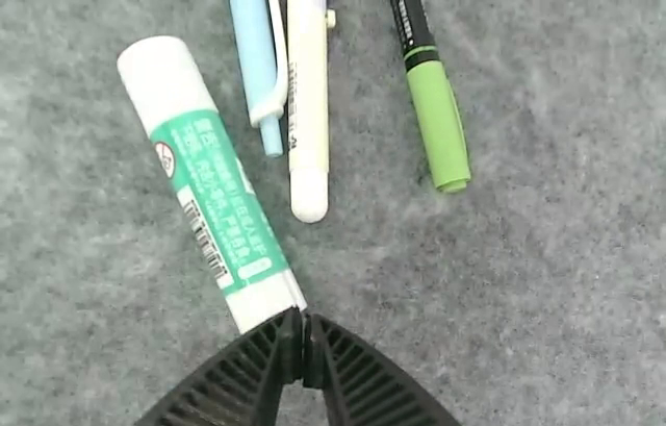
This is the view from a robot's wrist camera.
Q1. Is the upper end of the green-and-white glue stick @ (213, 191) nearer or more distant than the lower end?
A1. More distant.

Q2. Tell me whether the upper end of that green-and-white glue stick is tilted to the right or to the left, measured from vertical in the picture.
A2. To the left.

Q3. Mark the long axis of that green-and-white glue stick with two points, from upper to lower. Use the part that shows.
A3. (141, 40) and (275, 322)

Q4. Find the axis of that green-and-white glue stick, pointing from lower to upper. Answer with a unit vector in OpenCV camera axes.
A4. [-0.43, -0.90, 0.10]

